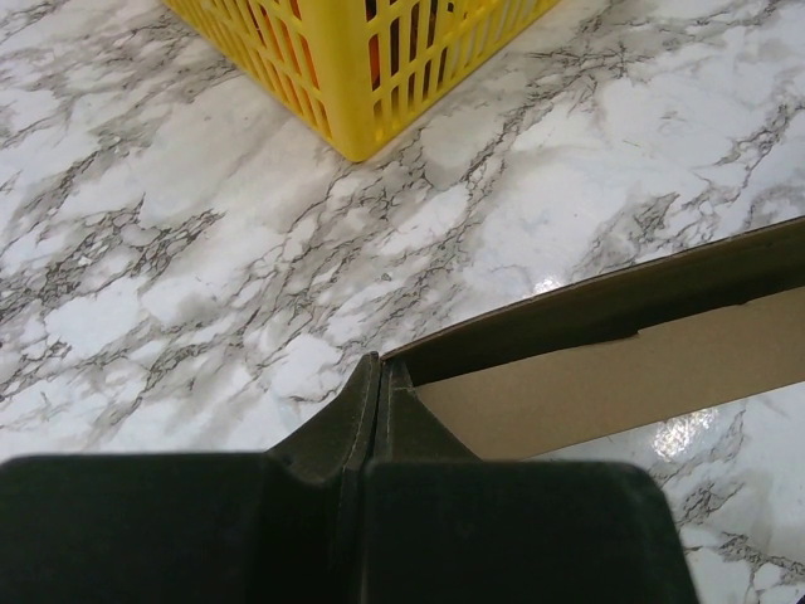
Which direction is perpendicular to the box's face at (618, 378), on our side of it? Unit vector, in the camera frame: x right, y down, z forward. x=0.02, y=-0.05, z=-1.00
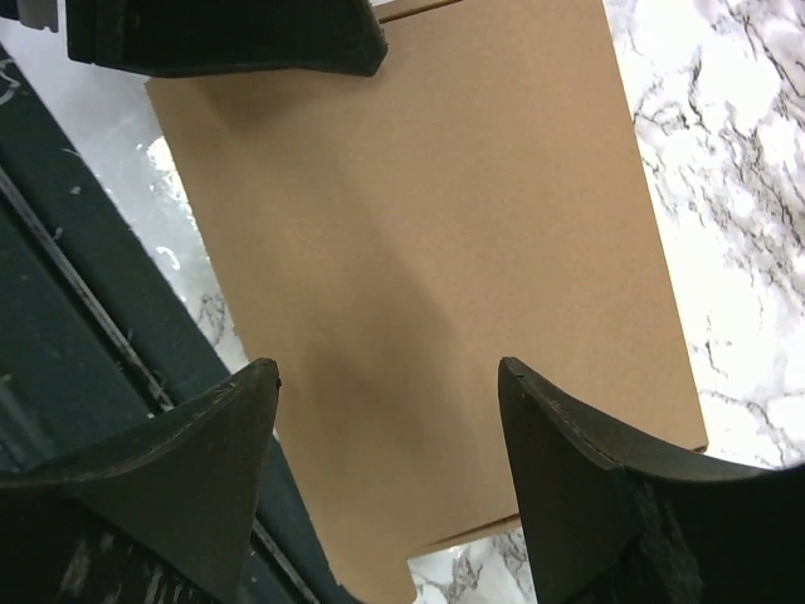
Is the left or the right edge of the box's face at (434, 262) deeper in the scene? Right
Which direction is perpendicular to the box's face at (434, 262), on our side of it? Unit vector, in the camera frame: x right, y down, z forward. x=0.09, y=0.12, z=-0.99
